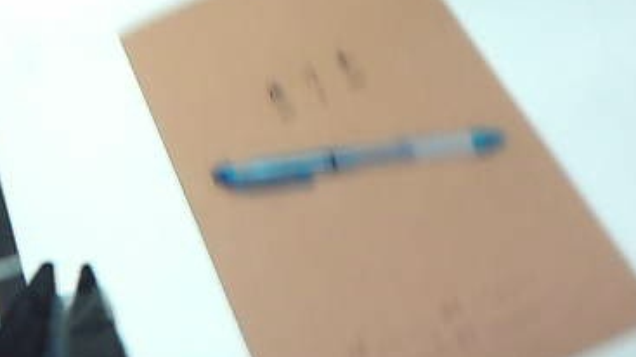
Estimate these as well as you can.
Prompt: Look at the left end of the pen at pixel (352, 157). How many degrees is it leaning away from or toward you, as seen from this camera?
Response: Toward me by 4 degrees

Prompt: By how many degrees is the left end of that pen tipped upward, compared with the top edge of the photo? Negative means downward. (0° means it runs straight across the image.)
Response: -9

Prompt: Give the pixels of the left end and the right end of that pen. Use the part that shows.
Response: (214, 178) and (503, 135)

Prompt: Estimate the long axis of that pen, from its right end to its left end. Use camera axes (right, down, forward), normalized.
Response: [-0.98, 0.17, -0.02]

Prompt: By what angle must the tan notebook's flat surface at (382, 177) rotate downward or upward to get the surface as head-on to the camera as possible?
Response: Turn it downward by 16 degrees

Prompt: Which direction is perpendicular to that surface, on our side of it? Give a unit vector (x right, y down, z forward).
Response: [-0.05, -0.26, -0.96]

